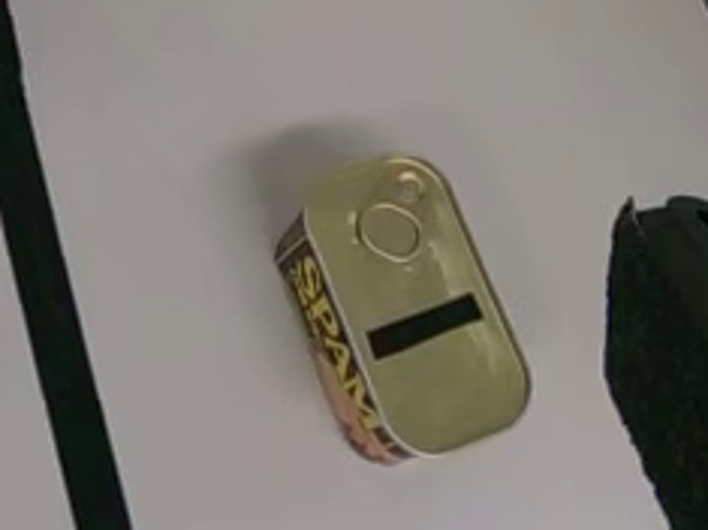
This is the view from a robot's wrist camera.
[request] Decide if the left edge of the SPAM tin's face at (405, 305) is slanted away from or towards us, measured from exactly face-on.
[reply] towards
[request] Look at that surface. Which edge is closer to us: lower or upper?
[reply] lower
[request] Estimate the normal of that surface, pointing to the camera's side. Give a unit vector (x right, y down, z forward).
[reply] (0.29, -0.27, -0.92)
